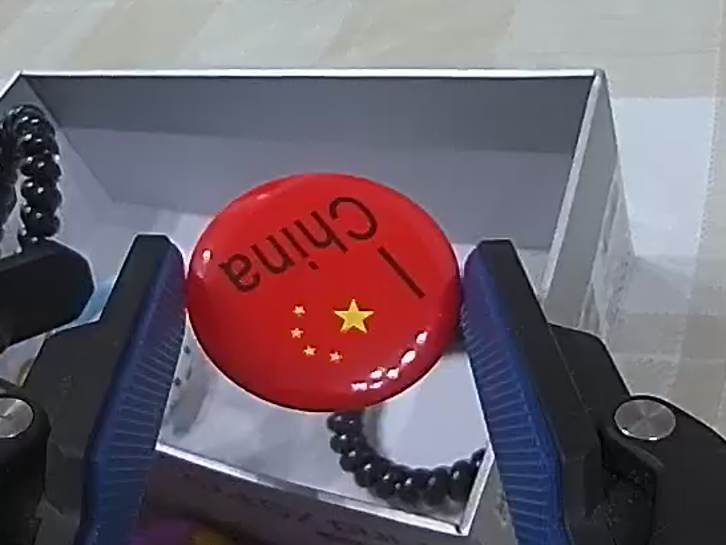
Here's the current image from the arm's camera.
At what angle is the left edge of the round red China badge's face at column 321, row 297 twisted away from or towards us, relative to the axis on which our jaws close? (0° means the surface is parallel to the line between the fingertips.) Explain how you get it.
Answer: Normal (right, down, forward): x=0.07, y=-0.42, z=-0.90
Line between the fingertips: x=1.00, y=0.00, z=0.05
Result: 2° towards.
